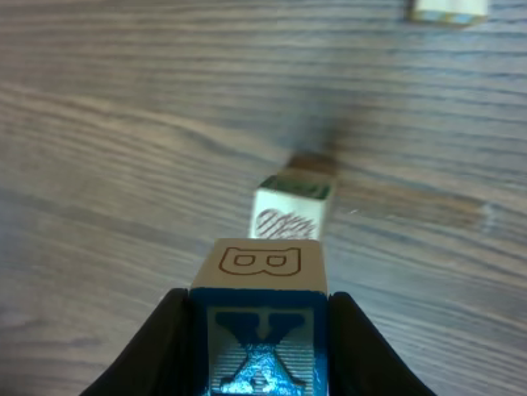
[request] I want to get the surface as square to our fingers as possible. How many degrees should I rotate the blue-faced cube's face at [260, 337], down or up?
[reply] turn it down by 28°
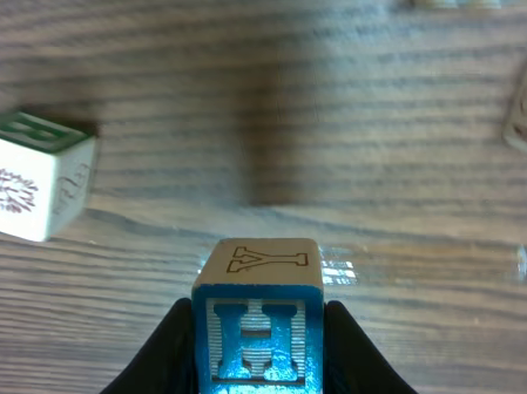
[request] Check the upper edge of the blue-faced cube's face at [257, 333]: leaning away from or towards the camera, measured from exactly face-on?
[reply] towards
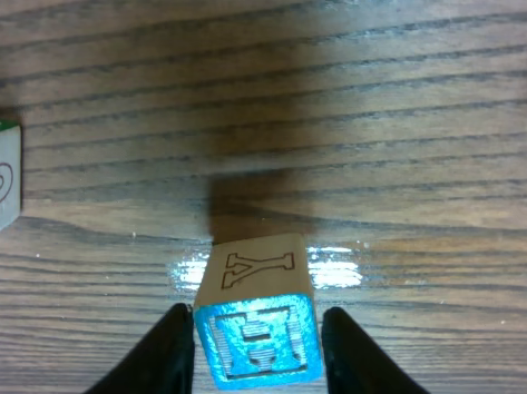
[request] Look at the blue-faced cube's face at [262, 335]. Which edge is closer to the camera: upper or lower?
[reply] upper
